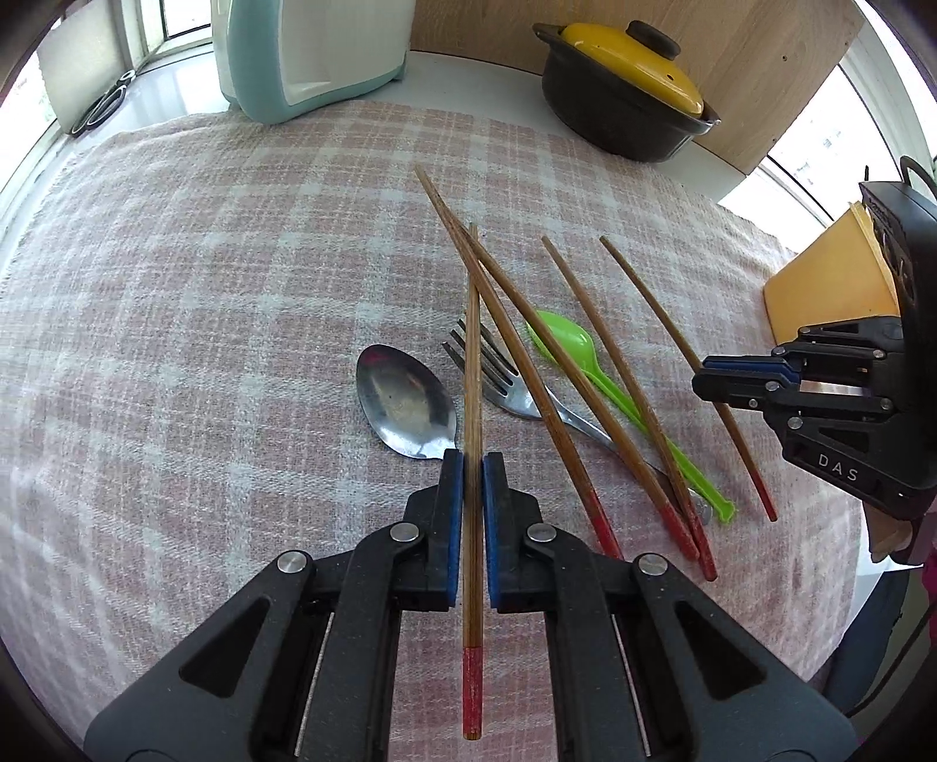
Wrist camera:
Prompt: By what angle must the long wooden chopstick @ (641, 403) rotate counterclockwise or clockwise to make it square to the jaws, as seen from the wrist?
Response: turn it CW by 29 degrees

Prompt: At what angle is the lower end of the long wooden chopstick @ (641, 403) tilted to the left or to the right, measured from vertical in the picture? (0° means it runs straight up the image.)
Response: right by 26 degrees

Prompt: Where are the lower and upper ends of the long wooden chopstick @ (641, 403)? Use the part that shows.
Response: (714, 580) and (543, 236)

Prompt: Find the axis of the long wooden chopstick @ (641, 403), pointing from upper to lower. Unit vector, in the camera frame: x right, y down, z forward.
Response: x=0.43, y=0.88, z=-0.21

